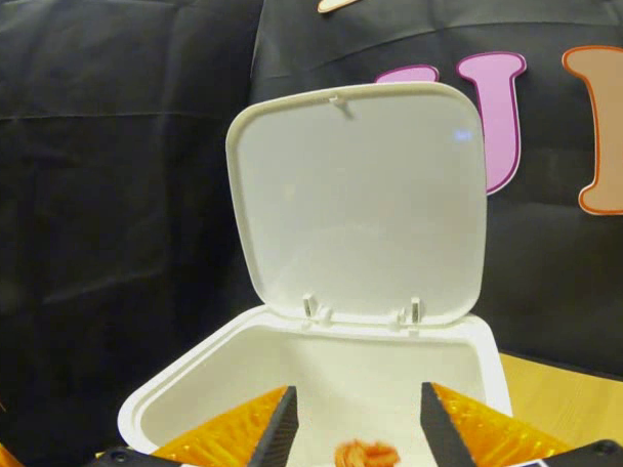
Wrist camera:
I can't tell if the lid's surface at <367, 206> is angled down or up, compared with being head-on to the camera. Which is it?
Down
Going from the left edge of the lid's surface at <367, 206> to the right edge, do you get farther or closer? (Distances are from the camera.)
Closer
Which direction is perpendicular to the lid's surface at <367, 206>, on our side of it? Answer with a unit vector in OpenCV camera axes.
x=-0.35, y=0.29, z=-0.89
